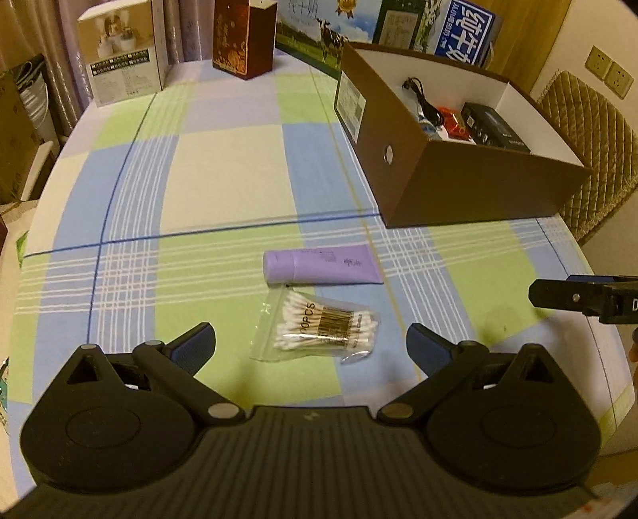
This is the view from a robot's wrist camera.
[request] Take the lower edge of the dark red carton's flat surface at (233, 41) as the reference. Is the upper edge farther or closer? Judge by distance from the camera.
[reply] closer
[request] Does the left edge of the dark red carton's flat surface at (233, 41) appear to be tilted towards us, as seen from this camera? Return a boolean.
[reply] false
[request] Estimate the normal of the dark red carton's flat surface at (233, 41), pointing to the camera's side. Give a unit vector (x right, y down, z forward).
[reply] x=-0.62, y=0.62, z=-0.48
